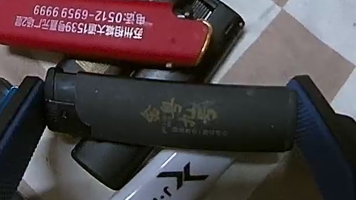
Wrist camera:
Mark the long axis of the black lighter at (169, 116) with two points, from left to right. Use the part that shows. (41, 97) and (297, 123)
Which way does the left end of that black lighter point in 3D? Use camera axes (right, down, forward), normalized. [-0.99, -0.10, 0.04]
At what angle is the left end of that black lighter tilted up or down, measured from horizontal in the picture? up by 6 deg
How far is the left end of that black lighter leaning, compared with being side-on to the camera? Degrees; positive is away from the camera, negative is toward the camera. 4
